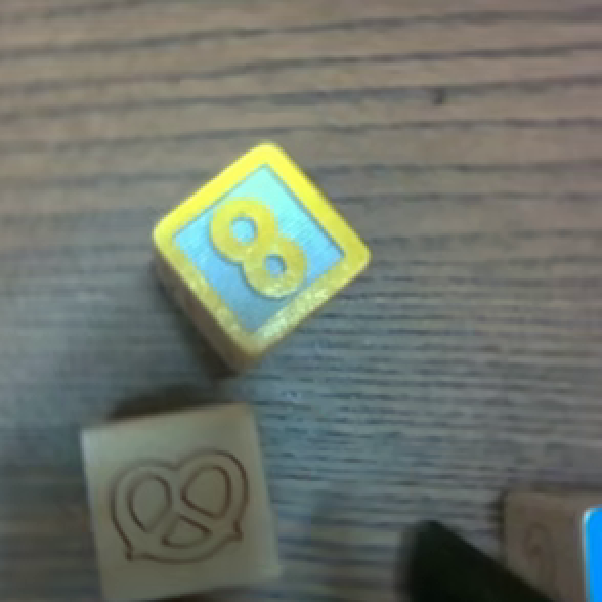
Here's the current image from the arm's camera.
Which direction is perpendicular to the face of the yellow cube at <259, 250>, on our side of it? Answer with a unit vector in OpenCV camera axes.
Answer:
[0.16, -0.18, -0.97]
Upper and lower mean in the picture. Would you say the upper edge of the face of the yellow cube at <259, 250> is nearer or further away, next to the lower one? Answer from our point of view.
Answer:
further away
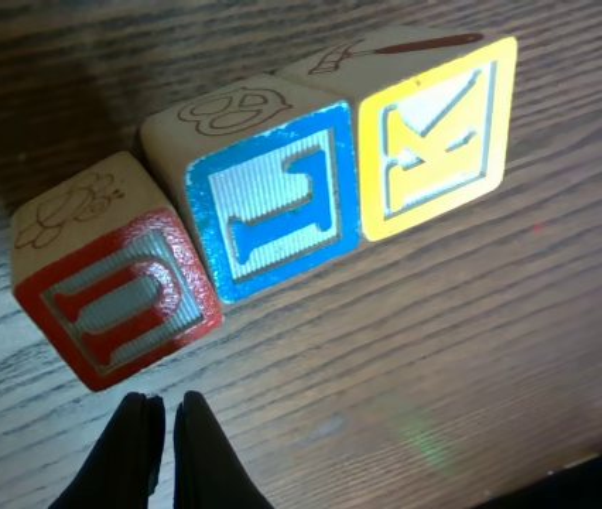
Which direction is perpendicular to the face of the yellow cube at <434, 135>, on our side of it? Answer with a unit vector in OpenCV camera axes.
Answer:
[0.50, 0.46, -0.73]
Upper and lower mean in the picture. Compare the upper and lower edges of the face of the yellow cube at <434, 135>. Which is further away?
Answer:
the lower edge
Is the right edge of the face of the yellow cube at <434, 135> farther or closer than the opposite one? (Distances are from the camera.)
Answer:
farther
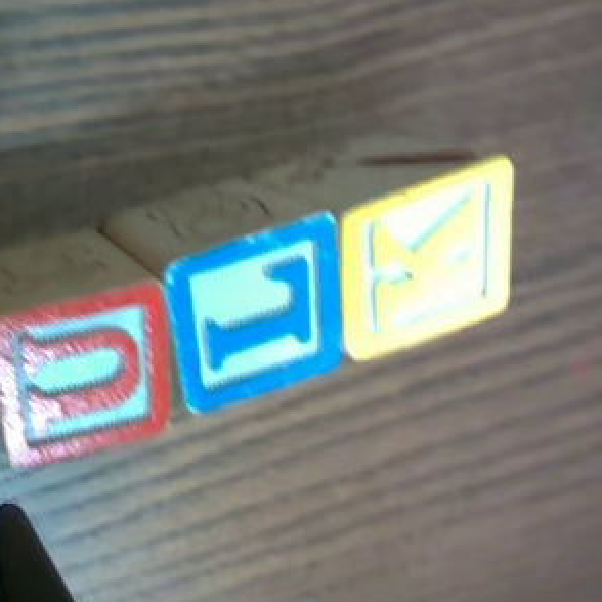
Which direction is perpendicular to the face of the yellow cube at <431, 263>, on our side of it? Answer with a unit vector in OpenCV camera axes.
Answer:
[0.56, 0.34, -0.76]
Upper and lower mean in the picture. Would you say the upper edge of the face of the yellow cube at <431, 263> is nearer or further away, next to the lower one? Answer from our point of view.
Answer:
nearer
